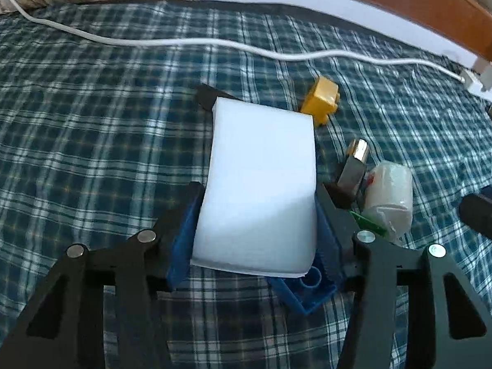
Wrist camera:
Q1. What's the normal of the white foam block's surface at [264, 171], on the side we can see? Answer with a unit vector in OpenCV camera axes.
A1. [0.16, -0.36, -0.92]

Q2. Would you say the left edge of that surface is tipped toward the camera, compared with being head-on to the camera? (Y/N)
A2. Y

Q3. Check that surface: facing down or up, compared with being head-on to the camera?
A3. up

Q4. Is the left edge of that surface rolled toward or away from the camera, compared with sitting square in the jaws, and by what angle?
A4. 10 degrees toward

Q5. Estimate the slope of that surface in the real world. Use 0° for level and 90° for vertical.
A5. 6 degrees

